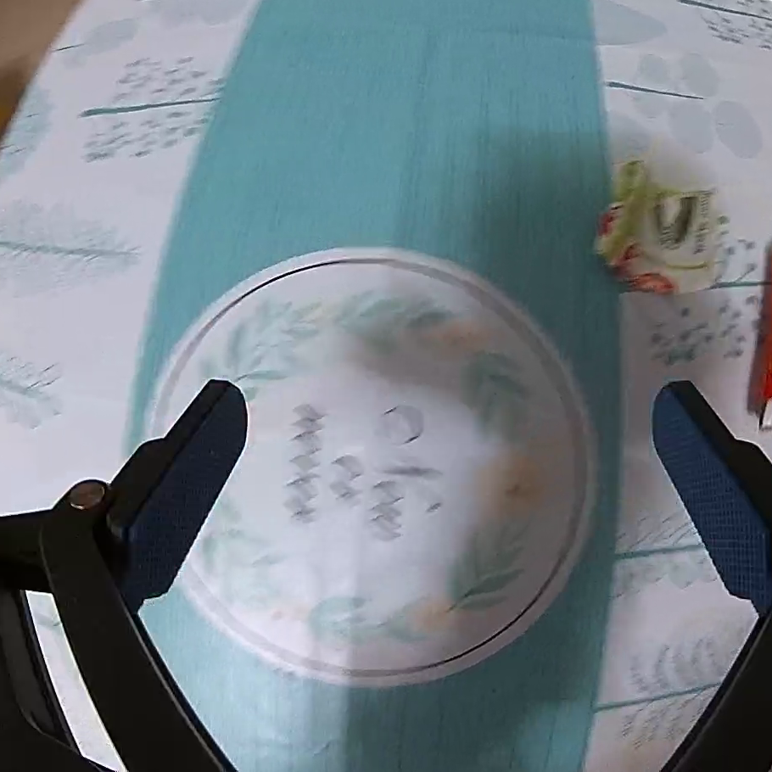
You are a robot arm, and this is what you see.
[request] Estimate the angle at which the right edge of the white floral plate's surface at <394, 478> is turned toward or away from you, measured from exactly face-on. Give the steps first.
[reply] Normal (right, down, forward): (-0.09, -0.14, -0.99)
Result: toward me by 4°
